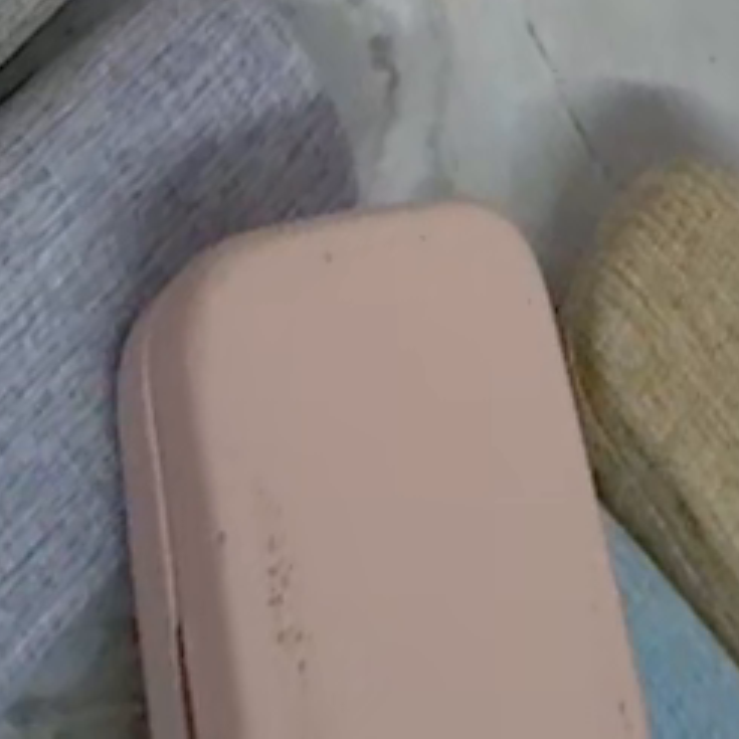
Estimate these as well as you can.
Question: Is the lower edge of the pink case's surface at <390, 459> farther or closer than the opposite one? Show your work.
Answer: Normal (right, down, forward): [0.50, -0.23, -0.84]
Result: closer

